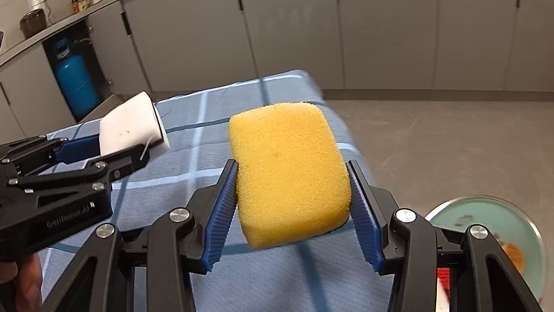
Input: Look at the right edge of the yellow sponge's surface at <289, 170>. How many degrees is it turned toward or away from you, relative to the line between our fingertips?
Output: toward by 6 deg
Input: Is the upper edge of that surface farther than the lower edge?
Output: yes
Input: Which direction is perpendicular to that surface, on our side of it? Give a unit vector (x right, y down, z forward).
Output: x=-0.15, y=-0.48, z=-0.86
